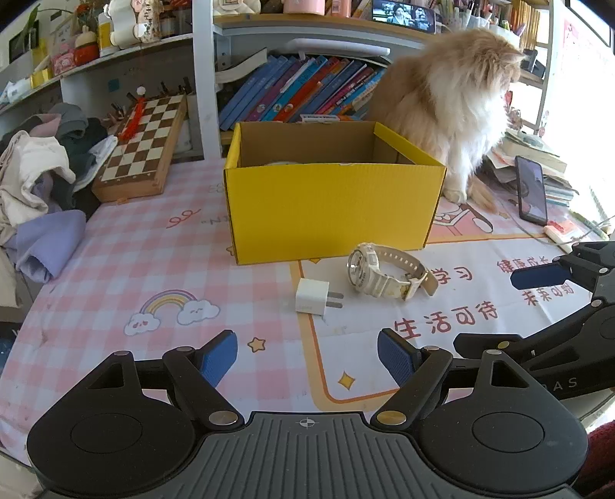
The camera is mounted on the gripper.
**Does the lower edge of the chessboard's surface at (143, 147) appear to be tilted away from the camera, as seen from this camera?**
no

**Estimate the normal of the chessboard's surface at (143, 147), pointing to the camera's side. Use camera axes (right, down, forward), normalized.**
x=0.08, y=-0.45, z=-0.89

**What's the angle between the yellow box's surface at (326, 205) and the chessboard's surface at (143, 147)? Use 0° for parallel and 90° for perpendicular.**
65°

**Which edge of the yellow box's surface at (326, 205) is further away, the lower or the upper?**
the lower edge

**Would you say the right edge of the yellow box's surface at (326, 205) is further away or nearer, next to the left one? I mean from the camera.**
further away

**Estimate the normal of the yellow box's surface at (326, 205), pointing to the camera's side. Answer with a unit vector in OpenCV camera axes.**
x=0.16, y=0.61, z=-0.77

